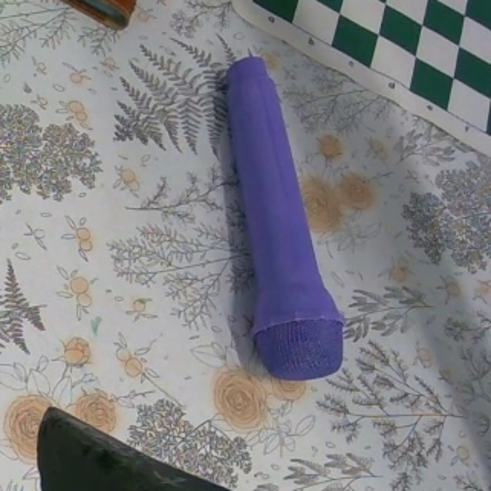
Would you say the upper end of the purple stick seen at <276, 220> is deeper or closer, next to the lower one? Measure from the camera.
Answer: deeper
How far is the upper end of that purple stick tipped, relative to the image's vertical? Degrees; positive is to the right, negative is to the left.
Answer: -12
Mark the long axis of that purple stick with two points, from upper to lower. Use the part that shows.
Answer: <240, 60> and <310, 378>
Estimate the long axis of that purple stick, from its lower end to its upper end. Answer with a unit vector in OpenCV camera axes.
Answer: [-0.18, -0.88, 0.44]
